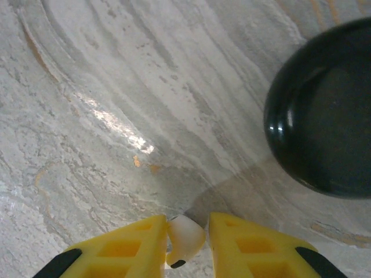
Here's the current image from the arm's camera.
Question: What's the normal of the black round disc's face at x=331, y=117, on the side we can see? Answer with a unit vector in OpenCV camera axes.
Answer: x=-0.23, y=0.25, z=-0.94

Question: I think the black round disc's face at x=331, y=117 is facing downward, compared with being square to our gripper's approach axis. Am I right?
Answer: no

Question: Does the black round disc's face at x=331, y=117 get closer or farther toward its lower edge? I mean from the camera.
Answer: farther

